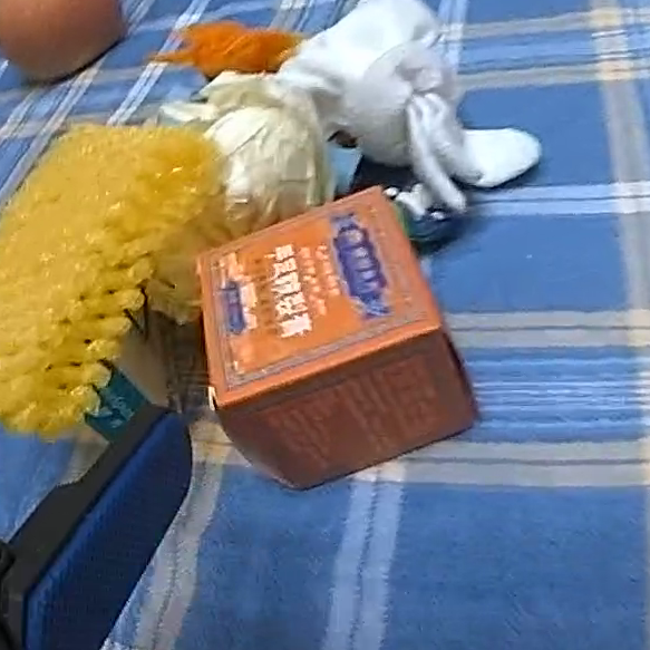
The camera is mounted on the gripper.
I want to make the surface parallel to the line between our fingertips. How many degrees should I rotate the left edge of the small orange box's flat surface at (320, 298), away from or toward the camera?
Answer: Turn it toward the camera by 8°
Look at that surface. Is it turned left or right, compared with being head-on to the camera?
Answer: Left
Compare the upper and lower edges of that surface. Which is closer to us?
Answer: The lower edge
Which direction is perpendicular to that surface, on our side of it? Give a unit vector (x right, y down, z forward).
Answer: [-0.29, -0.55, -0.78]
